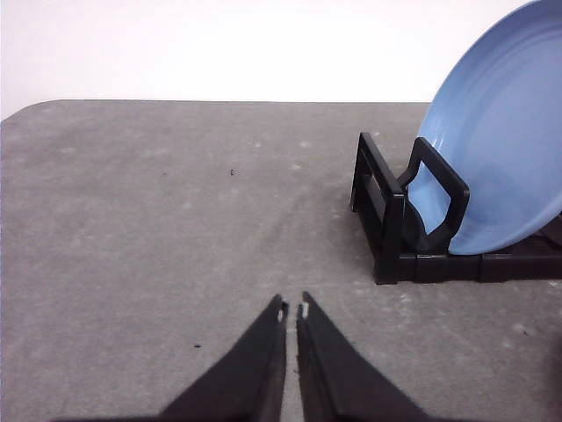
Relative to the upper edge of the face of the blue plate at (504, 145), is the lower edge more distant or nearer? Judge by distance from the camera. nearer
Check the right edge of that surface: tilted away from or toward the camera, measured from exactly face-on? toward
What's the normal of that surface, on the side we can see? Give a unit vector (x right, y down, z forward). x=-0.94, y=-0.27, z=-0.20
